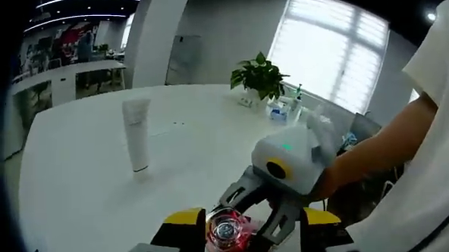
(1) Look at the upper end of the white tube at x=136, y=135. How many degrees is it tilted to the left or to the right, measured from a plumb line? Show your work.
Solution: Ends: upper x=135, y=99; lower x=141, y=171
Axis, lower to upper (right, down, forward): x=0.14, y=-0.93, z=-0.33
Up: x=0.22, y=-0.89, z=-0.40
Result: 2 degrees to the left
